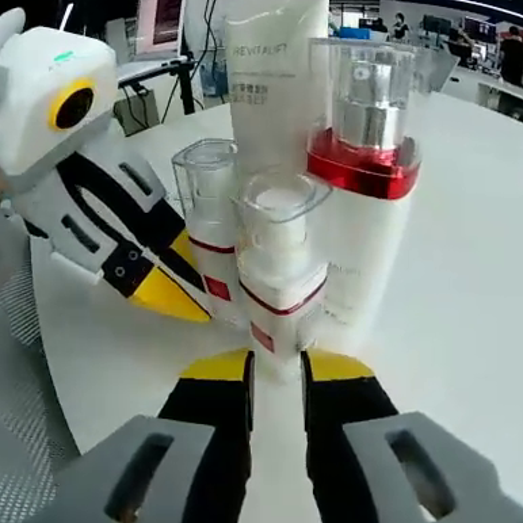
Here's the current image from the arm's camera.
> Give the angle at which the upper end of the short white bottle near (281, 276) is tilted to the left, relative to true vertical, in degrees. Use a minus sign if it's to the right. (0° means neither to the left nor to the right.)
-1
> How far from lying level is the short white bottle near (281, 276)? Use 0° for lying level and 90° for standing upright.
82°
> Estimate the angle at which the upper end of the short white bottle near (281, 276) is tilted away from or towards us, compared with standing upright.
8° away
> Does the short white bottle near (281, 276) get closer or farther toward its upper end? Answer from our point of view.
closer
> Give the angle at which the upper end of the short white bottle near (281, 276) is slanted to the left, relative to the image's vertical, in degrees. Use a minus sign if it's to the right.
2
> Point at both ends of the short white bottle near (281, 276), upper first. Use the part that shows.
(278, 172) and (284, 378)
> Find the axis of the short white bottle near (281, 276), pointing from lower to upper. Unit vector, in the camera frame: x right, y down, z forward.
x=-0.06, y=-0.79, z=-0.61
